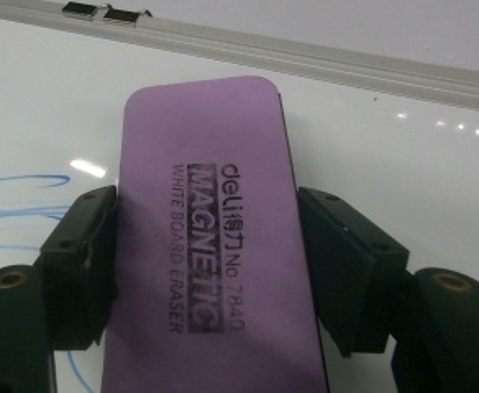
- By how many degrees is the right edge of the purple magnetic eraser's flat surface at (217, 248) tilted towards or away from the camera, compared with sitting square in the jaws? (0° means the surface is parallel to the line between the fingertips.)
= 8° towards the camera
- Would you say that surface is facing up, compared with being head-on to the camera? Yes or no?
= yes
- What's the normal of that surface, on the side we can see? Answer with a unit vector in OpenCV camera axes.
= [0.04, -0.37, -0.93]
